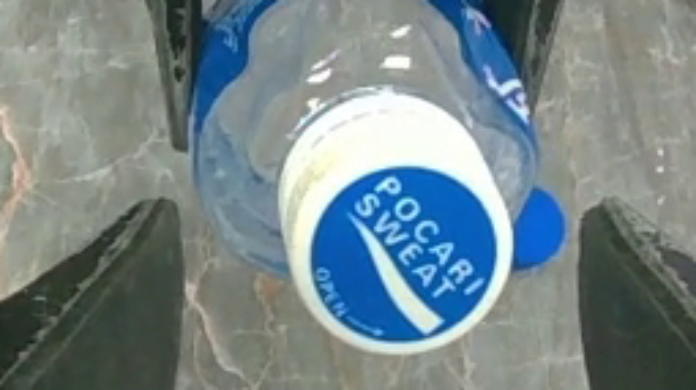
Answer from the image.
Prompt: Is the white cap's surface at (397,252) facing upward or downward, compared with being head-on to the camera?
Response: Downward.

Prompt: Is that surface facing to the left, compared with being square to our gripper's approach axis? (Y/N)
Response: N

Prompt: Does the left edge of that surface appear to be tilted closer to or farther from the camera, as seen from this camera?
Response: Closer to the camera.

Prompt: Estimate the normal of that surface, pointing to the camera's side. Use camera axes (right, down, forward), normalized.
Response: [0.13, 0.26, -0.96]

